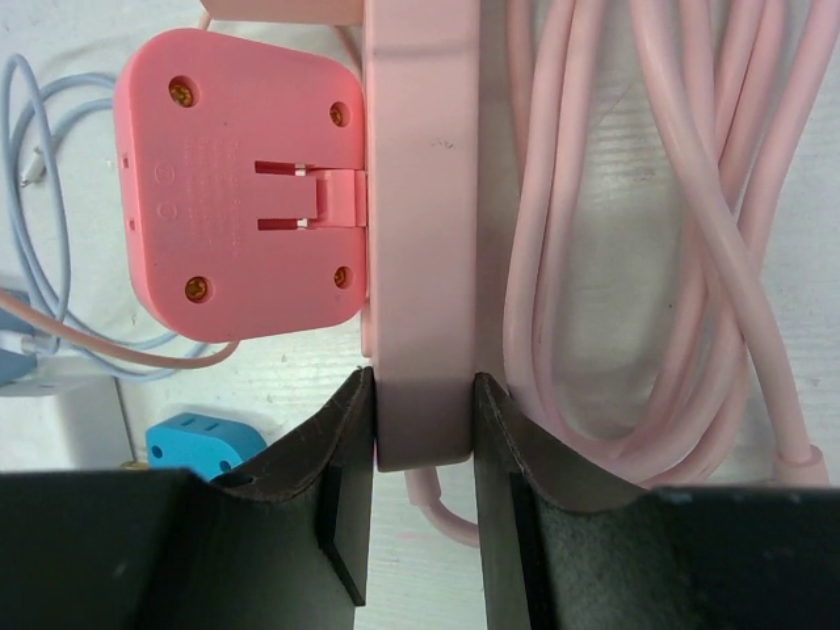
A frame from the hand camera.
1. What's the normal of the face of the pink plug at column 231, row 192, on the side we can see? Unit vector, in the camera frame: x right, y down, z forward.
[0.58, 0.15, -0.80]
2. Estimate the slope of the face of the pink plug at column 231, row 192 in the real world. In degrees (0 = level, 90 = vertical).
55 deg
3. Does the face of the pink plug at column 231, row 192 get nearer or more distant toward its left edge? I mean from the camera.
Nearer
